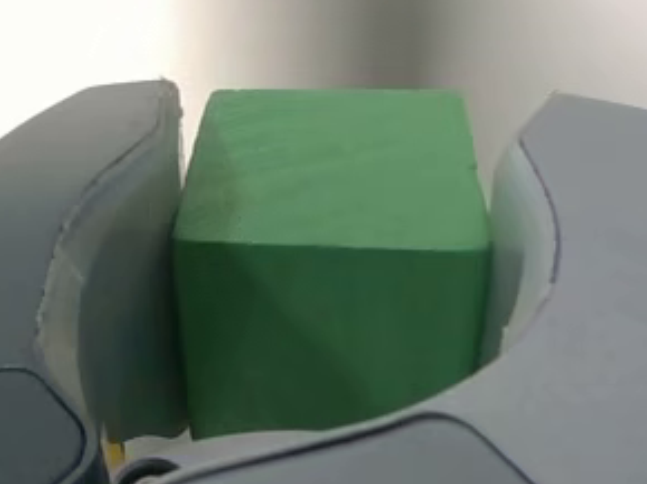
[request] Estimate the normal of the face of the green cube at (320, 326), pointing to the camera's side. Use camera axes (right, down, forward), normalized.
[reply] x=-0.06, y=0.55, z=-0.83
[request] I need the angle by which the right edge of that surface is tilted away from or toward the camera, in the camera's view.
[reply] 5 deg toward.
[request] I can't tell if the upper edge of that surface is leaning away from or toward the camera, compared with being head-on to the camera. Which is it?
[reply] Toward.
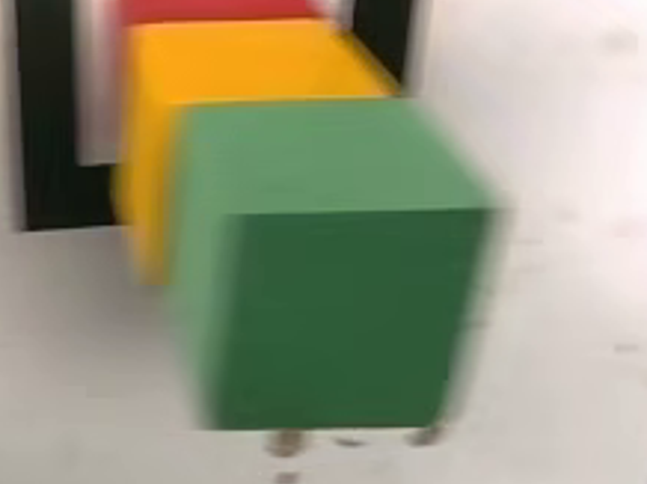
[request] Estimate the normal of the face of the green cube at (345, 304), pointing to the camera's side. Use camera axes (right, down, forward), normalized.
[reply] x=0.26, y=0.48, z=-0.84
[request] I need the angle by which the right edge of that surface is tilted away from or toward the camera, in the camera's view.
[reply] 19 deg away.
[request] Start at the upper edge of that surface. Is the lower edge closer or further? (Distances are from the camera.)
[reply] Further.
